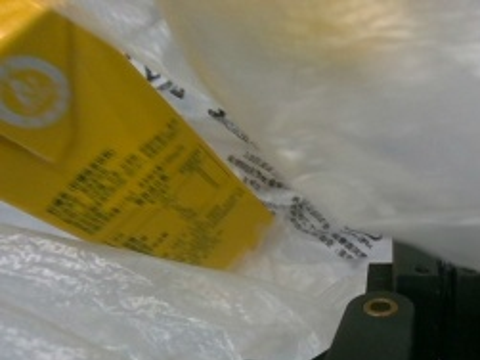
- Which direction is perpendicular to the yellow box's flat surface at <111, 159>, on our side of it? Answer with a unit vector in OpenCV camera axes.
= x=0.60, y=0.43, z=-0.68
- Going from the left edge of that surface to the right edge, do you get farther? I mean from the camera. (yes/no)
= yes
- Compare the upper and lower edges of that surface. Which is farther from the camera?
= lower
